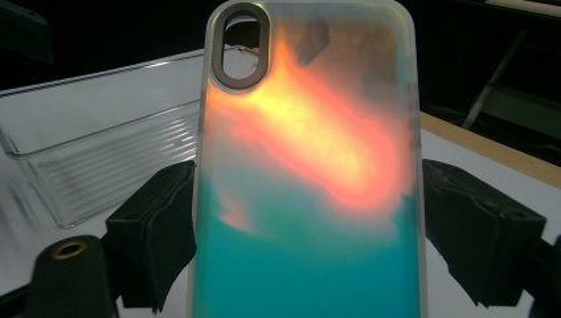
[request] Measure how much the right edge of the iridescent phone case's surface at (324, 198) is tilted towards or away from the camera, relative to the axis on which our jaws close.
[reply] 1 deg towards the camera
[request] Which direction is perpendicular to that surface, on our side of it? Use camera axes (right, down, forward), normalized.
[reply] x=-0.02, y=-0.16, z=-0.99
